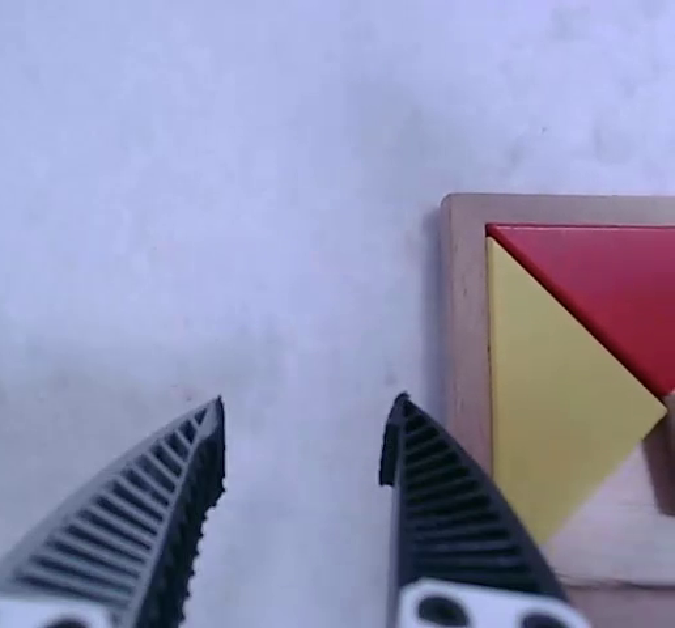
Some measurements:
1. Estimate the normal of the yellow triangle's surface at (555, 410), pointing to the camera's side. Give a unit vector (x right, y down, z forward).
[0.19, -0.08, -0.98]
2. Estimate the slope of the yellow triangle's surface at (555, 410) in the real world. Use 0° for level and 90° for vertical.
2 degrees.
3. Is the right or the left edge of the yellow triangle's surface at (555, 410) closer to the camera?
Left.
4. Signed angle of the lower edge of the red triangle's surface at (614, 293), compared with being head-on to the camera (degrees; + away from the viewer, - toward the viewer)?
-11
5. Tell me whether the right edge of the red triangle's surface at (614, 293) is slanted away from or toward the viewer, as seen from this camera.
Away.
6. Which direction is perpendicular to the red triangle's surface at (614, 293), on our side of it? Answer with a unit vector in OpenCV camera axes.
[0.23, -0.13, -0.96]
